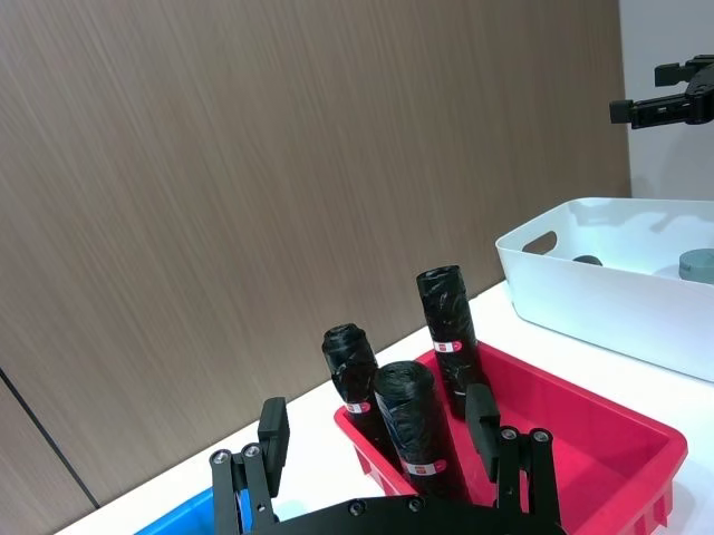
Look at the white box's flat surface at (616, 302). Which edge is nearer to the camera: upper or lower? upper
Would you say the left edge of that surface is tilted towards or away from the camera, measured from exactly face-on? away
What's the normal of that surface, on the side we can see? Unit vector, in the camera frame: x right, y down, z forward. [-0.80, 0.49, -0.35]
